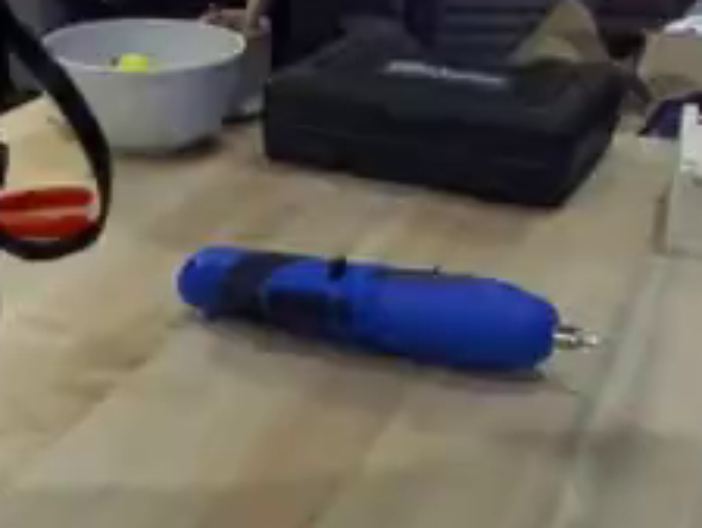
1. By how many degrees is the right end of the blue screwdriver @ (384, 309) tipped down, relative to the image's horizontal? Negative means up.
9
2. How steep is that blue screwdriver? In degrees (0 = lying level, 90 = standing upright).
2 deg.
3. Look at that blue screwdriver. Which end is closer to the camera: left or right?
Right.
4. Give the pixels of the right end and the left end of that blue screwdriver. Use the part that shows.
(594, 344) and (179, 276)
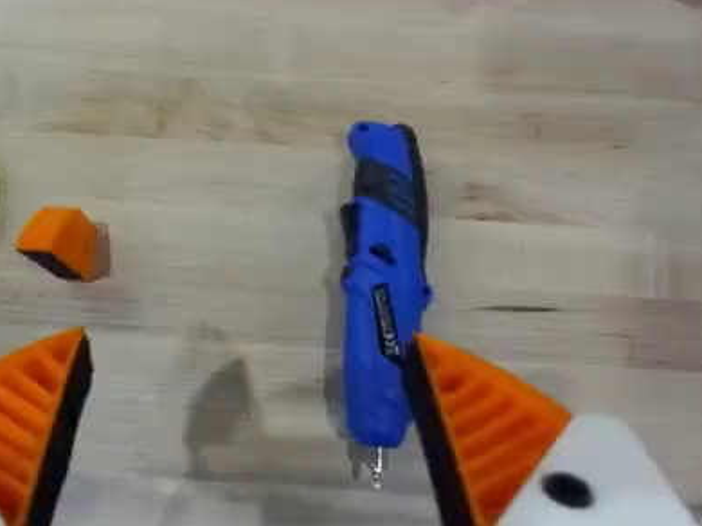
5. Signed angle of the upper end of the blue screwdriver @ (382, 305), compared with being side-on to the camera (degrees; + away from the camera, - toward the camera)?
13
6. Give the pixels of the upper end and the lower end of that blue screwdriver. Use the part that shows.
(395, 123) and (369, 486)
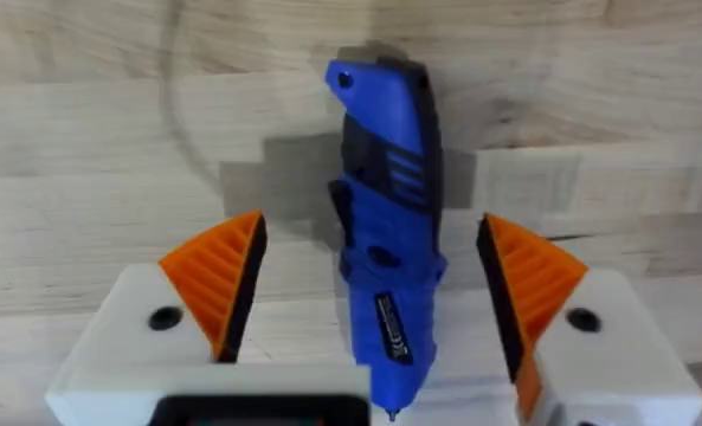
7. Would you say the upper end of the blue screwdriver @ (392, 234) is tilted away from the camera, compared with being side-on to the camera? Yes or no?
No.
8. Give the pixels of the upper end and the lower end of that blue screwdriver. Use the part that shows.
(392, 57) and (392, 420)
